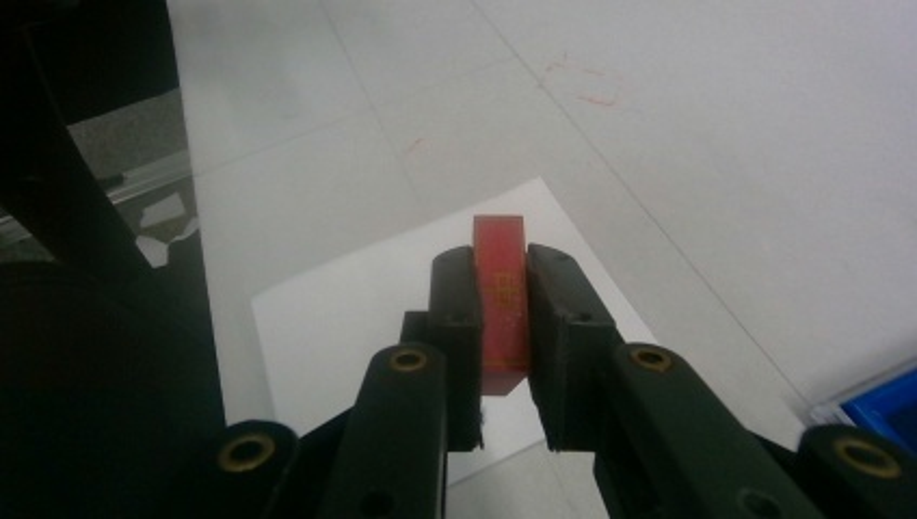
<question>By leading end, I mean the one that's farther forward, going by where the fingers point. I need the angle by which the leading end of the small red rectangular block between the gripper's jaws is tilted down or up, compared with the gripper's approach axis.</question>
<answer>43 deg up.</answer>
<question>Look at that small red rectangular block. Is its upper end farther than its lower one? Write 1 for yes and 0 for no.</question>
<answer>1</answer>
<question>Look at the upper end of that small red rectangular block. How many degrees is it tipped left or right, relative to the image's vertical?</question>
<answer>4 deg left.</answer>
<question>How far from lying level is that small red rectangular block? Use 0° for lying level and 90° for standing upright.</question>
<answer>2 deg.</answer>
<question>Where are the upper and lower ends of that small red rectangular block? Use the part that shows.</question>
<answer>column 498, row 214 and column 509, row 394</answer>
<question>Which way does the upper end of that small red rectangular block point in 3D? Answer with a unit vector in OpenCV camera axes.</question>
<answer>(-0.01, -0.88, 0.48)</answer>
